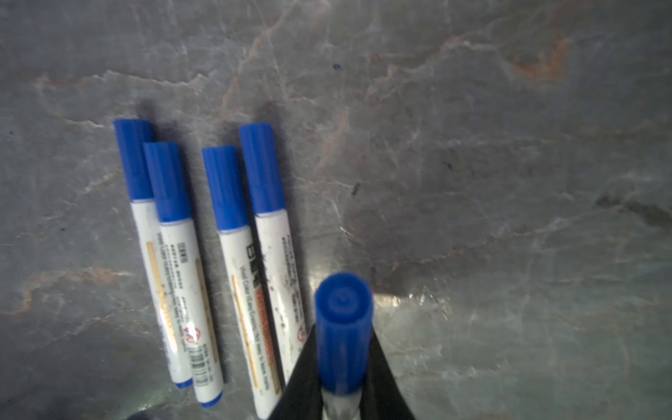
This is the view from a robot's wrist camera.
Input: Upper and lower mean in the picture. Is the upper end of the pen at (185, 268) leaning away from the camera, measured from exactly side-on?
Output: no
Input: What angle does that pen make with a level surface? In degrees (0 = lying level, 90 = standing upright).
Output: 1°
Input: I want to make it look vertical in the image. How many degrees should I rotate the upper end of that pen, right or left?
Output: turn it right by 11°
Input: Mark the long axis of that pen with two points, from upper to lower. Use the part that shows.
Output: (162, 142) and (211, 406)
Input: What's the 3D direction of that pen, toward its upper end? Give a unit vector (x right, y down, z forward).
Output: x=-0.04, y=-0.97, z=-0.25
